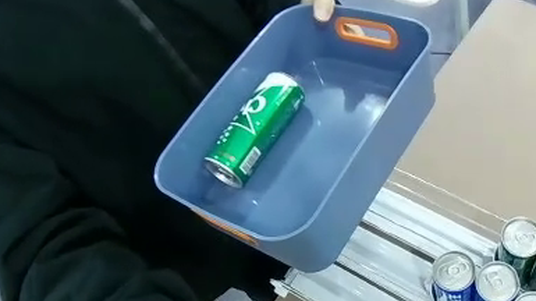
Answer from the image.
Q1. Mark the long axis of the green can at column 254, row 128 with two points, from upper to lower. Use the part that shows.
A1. column 294, row 79 and column 216, row 178

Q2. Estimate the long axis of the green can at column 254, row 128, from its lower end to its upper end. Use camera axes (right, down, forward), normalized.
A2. (0.56, -0.76, 0.32)

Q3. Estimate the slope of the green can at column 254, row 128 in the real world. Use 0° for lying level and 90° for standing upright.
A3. 2°

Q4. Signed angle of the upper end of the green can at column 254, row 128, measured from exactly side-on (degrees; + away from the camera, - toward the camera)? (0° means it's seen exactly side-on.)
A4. 20

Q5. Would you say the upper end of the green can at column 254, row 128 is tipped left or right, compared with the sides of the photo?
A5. right

